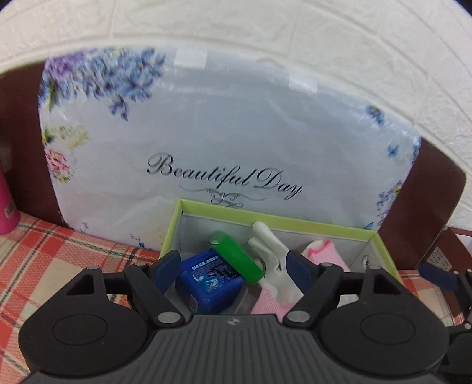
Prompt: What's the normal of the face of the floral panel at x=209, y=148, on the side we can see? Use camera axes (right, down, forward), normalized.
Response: x=0.02, y=0.52, z=-0.85

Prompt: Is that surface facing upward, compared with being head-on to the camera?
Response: no

